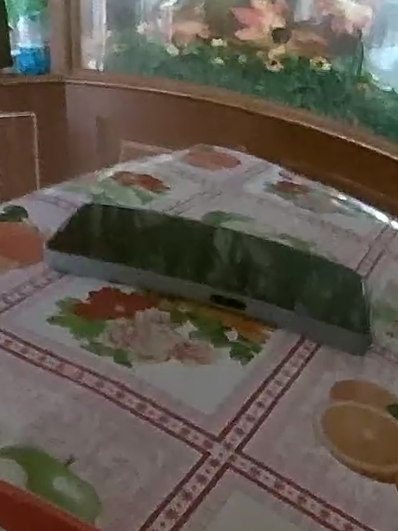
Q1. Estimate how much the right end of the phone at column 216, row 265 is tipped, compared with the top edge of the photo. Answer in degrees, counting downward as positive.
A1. 15

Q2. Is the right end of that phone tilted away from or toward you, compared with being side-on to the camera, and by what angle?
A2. 4° toward

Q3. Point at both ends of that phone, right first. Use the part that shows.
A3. column 377, row 321 and column 49, row 230

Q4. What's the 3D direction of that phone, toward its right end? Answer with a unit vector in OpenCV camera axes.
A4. [0.97, 0.24, -0.10]

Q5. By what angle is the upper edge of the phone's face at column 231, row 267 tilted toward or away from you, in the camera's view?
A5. 62° away

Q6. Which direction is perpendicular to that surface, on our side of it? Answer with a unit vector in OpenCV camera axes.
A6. [0.16, -0.86, -0.47]

